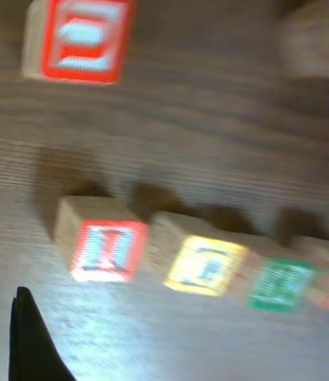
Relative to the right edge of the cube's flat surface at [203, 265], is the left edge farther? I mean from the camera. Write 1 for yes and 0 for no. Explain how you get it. Normal (right, down, forward): x=0.50, y=0.33, z=-0.80
Result: 0
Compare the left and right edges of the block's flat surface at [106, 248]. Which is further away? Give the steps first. Normal (right, down, forward): x=0.47, y=0.38, z=-0.80
Result: The right edge
